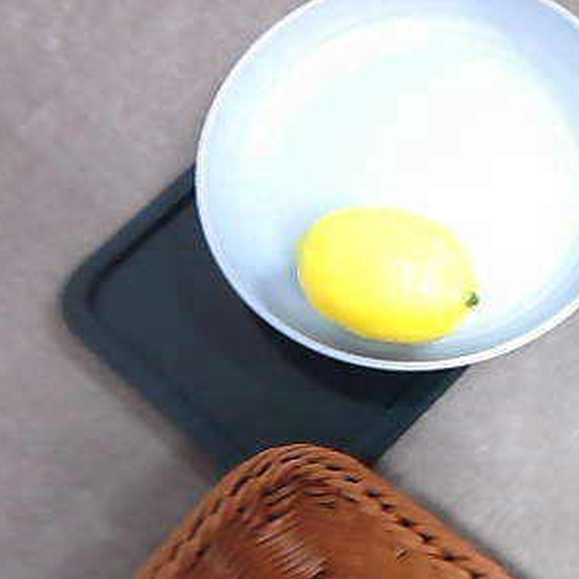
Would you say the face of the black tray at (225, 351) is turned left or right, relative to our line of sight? Left
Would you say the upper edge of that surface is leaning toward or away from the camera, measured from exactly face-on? Away
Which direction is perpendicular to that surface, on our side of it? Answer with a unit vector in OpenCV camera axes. x=-0.23, y=-0.45, z=-0.86
